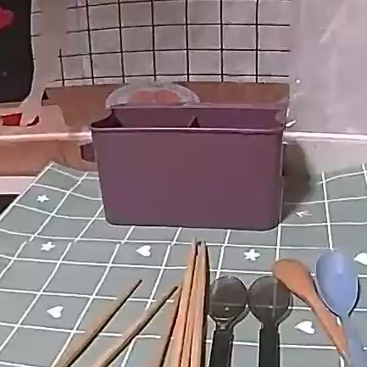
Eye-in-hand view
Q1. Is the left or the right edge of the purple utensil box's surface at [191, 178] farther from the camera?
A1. Left.

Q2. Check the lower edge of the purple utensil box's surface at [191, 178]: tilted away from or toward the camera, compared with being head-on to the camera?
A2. Away.

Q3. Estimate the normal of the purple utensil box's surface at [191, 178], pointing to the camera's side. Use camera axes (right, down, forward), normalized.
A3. (-0.20, 0.42, -0.89)

